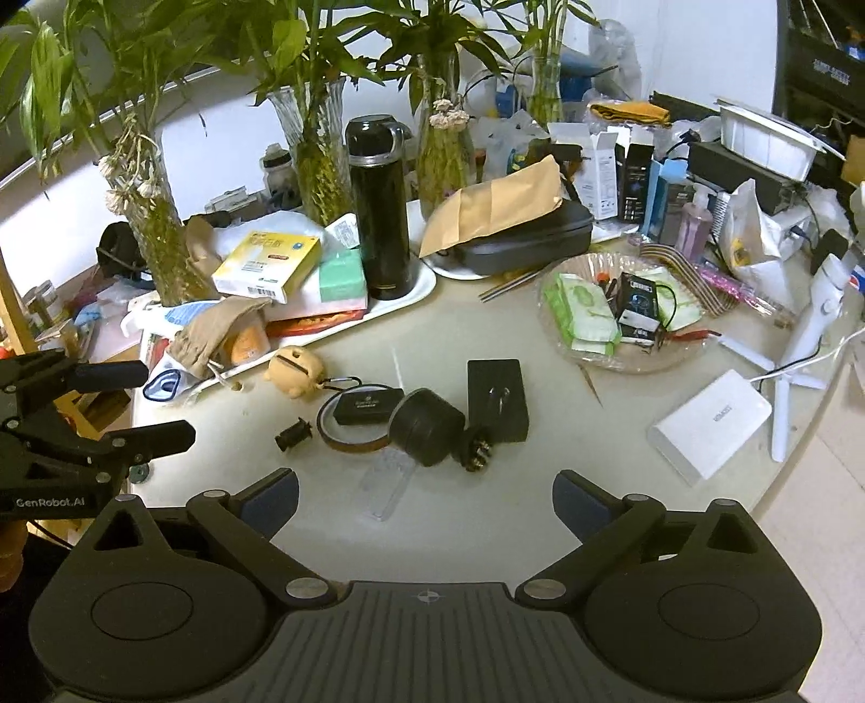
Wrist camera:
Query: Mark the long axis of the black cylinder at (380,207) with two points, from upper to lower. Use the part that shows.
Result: (371,115) and (390,299)
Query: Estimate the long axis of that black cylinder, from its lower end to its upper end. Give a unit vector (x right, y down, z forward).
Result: (-0.03, -0.75, -0.67)
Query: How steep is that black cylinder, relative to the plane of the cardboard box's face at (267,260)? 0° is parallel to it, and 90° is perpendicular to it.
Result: 80 degrees
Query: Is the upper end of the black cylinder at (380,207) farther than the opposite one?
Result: no
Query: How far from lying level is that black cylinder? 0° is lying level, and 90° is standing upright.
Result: 87 degrees
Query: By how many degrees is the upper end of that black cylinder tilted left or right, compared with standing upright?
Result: 3 degrees right
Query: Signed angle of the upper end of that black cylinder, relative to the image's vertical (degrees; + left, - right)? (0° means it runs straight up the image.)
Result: 6
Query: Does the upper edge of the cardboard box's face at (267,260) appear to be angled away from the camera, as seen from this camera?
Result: yes
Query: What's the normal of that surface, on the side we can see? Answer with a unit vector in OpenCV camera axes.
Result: (0.02, -0.62, -0.78)
